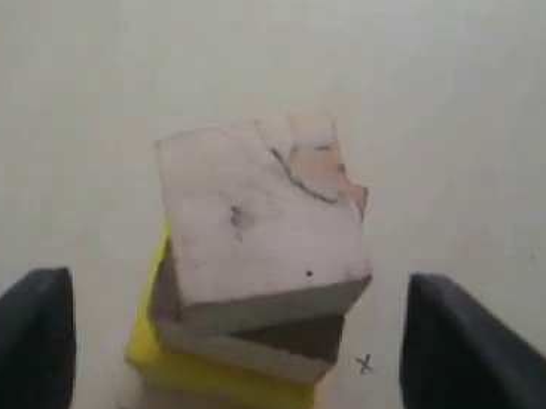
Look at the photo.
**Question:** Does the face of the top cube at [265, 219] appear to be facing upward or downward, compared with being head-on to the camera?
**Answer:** upward

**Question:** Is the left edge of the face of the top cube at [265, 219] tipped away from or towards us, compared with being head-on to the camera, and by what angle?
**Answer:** 4 degrees towards us

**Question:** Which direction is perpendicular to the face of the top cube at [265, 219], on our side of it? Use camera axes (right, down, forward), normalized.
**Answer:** [0.08, -0.29, -0.95]

